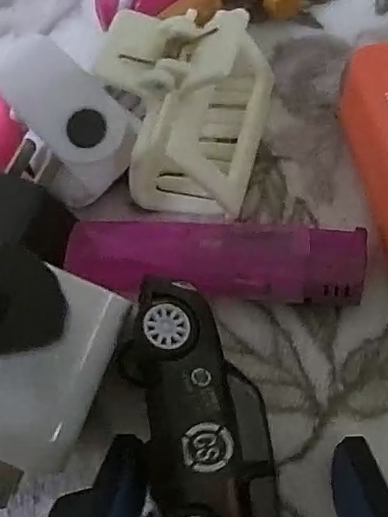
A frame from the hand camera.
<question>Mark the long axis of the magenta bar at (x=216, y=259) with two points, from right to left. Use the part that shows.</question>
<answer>(x=367, y=271) and (x=65, y=249)</answer>
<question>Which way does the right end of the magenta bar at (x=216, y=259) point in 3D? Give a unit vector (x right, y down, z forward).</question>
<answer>(0.96, 0.07, -0.28)</answer>
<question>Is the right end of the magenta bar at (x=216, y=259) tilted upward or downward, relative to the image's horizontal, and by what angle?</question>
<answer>down by 4 deg</answer>
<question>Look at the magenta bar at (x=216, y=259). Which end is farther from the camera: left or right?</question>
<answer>left</answer>
